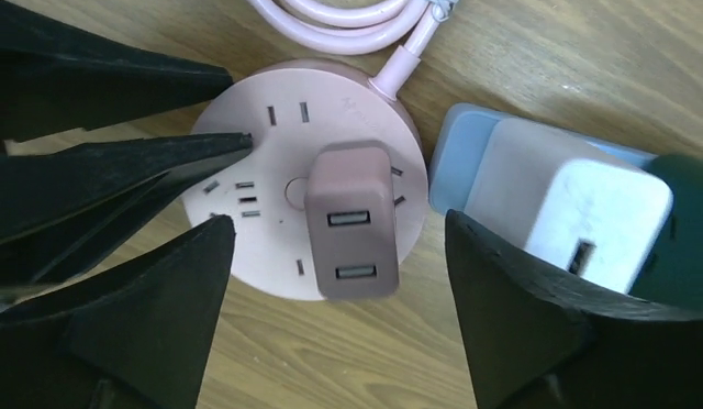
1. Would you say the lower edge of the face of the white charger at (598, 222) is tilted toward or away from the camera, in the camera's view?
away
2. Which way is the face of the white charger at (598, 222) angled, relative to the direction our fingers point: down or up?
up
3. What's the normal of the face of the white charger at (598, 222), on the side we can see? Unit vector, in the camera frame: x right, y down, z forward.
(-0.05, 0.42, -0.91)
